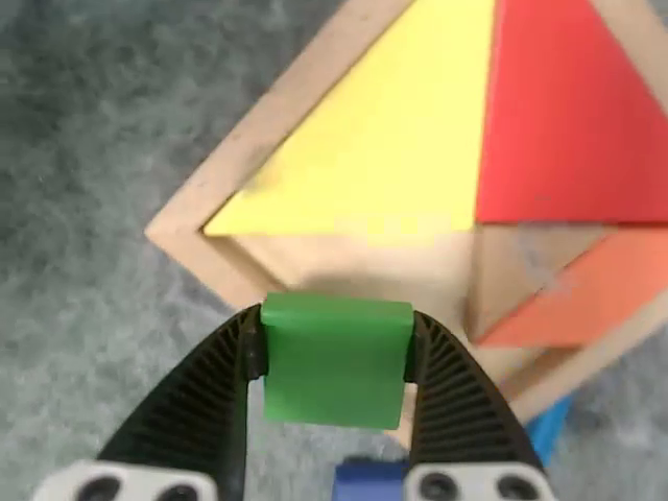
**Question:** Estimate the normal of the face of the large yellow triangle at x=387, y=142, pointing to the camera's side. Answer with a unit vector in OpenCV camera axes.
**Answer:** [0.00, 0.30, -0.95]

